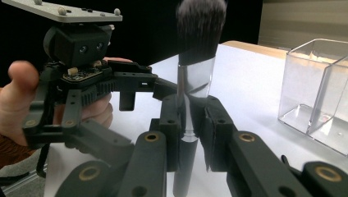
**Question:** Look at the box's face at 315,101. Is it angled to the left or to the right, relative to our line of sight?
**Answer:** to the left

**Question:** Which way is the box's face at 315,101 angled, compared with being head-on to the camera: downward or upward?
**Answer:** downward

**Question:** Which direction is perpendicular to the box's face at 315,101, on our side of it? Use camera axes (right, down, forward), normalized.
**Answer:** (-0.87, 0.40, -0.28)

